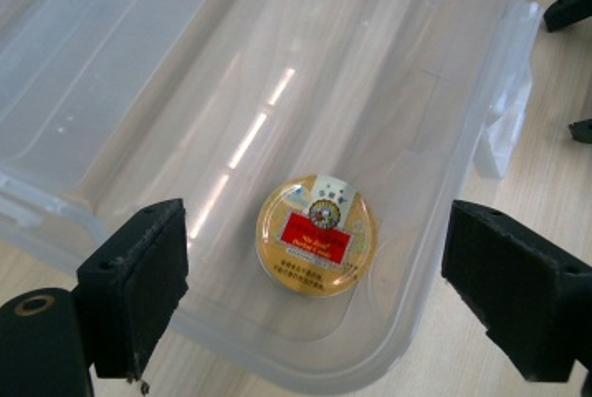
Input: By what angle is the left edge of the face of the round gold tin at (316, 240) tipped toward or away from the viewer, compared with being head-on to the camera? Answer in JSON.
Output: {"direction": "toward", "degrees": 6}
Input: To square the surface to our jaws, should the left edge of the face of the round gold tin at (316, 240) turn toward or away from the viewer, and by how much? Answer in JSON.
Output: {"turn": "away", "degrees": 1}
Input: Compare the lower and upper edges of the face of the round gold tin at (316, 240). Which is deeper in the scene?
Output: the upper edge
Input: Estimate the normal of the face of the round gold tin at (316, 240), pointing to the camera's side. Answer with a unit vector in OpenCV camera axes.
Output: [0.05, -0.29, -0.95]
